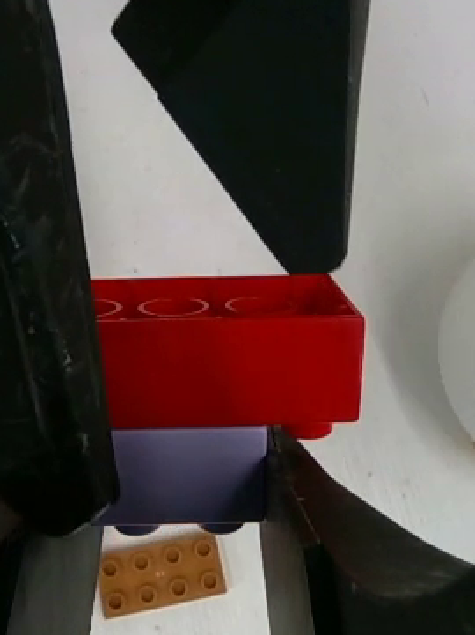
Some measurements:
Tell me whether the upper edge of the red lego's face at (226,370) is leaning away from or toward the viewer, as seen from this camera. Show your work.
Normal (right, down, forward): (0.04, 0.25, -0.97)
Result: toward the viewer
